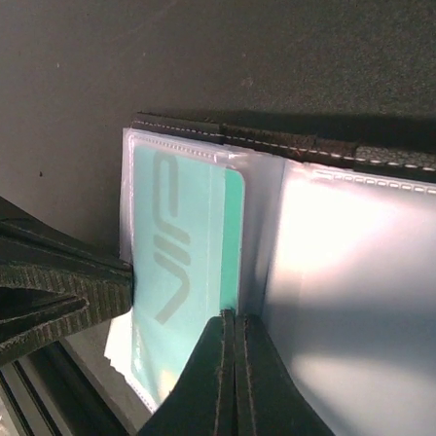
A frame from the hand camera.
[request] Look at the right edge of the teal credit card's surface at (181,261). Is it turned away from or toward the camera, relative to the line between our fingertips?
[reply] toward the camera
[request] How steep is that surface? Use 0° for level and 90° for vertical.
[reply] 5 deg
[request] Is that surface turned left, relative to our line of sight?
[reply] yes
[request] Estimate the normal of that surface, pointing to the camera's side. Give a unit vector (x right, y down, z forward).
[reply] x=-0.76, y=0.04, z=-0.65
